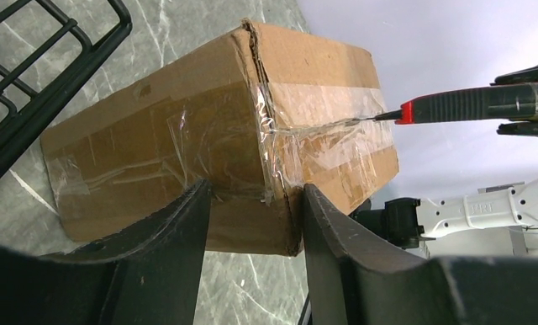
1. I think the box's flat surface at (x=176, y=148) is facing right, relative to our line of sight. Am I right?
No
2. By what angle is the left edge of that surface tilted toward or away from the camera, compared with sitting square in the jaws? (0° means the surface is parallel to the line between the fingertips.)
Away from the camera by 34°
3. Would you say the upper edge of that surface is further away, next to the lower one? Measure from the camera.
No
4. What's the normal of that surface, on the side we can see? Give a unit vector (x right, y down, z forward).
[-0.56, 0.19, -0.80]
